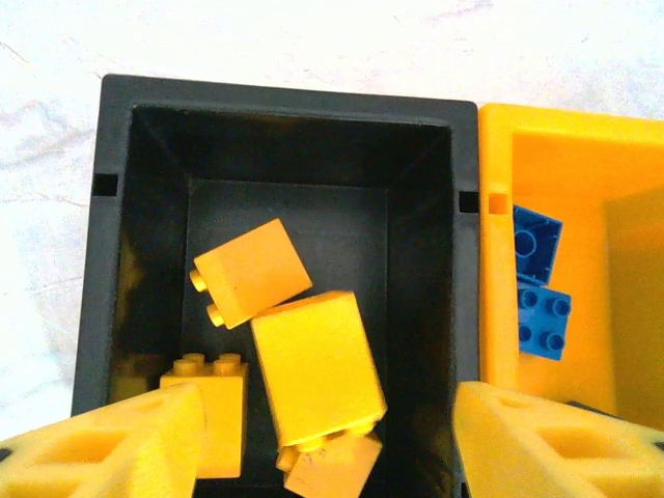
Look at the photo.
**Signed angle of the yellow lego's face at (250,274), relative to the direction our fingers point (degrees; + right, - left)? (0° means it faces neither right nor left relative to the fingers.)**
8

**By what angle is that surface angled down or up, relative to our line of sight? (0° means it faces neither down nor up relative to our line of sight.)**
up by 4 degrees

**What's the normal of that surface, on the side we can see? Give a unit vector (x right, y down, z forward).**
x=0.13, y=-0.13, z=-0.98

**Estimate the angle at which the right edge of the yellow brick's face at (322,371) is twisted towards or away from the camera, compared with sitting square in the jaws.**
away from the camera by 5 degrees

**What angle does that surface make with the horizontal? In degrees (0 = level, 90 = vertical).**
1 degree

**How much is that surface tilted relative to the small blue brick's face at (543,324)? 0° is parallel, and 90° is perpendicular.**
5 degrees

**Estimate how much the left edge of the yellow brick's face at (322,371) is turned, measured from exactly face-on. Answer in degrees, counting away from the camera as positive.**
-5

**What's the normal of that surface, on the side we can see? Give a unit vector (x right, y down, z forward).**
x=0.11, y=-0.14, z=-0.98

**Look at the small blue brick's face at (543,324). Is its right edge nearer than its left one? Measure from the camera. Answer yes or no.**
no

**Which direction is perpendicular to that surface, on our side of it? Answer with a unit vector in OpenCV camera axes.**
x=0.12, y=-0.05, z=-0.99

